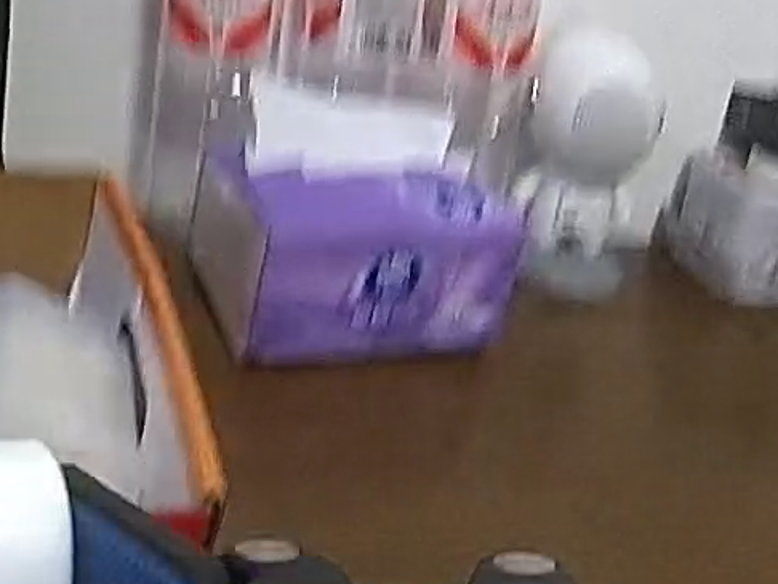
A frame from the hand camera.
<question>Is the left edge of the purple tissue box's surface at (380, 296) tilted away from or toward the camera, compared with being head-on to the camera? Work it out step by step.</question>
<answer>Normal (right, down, forward): x=0.40, y=0.47, z=-0.79
Result: Toward the camera.</answer>
